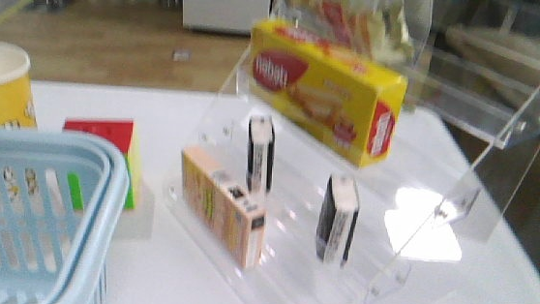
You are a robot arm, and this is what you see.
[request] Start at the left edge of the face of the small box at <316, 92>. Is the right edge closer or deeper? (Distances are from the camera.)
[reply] closer
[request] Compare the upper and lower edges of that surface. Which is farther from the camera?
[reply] the lower edge
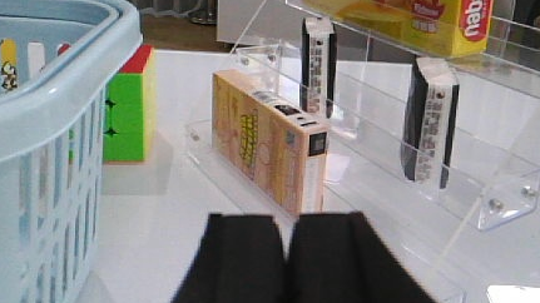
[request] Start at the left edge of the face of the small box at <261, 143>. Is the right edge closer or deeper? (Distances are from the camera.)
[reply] closer
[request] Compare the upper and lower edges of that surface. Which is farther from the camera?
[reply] the lower edge
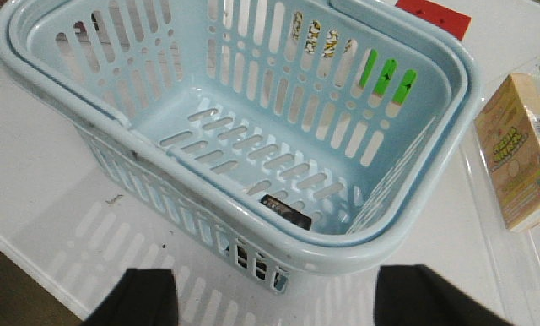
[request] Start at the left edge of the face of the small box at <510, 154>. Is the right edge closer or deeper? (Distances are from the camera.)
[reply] closer
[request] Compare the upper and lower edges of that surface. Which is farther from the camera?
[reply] the upper edge
